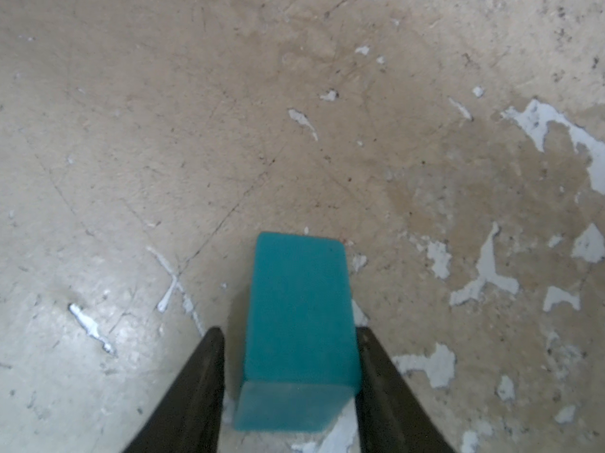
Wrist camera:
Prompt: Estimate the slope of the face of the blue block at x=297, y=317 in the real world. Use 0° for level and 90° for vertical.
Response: 39°

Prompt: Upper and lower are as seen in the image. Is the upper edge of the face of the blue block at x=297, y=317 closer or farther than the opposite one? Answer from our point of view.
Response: farther

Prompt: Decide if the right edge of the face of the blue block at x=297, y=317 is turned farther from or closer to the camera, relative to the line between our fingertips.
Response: farther from the camera

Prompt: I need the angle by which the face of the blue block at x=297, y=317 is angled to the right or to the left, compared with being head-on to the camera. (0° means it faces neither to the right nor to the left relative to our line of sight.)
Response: to the right by 11°

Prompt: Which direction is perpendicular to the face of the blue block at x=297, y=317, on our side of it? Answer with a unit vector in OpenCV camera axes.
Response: x=0.19, y=-0.53, z=-0.83

